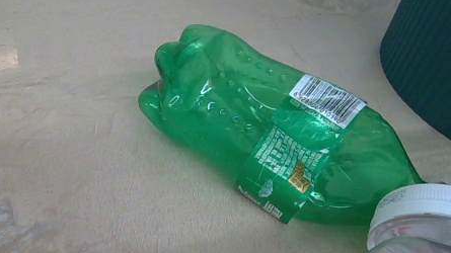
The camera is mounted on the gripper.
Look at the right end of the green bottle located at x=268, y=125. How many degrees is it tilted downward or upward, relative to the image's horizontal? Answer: 33° down.
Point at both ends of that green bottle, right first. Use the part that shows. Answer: x=398, y=208 and x=155, y=53
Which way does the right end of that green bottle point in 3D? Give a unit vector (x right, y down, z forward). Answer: (0.82, 0.56, -0.15)
